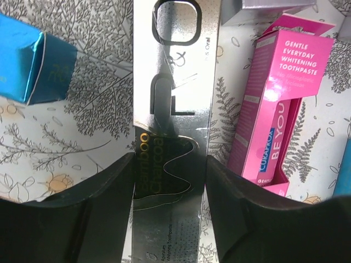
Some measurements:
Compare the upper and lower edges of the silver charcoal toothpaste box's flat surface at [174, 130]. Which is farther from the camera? the lower edge
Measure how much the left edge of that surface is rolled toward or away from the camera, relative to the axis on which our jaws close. 0°
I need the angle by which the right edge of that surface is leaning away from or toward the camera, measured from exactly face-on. away from the camera by 1°
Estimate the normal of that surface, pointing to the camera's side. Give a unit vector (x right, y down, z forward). x=0.01, y=0.21, z=-0.98
